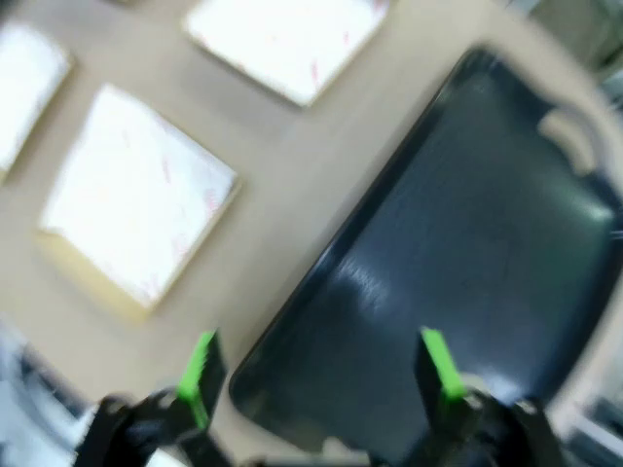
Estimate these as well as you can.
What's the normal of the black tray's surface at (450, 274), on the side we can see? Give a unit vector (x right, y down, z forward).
x=0.08, y=0.01, z=-1.00
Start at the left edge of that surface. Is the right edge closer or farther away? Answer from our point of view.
Farther away.
